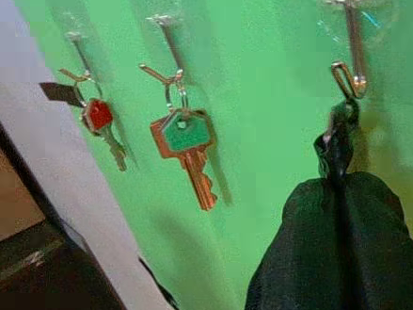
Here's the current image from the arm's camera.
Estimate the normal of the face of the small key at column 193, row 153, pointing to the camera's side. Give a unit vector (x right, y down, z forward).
(0.19, 0.38, -0.91)
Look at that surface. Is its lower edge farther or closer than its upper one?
Farther
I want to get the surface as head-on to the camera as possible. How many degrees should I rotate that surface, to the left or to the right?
Turn it 10° to the left
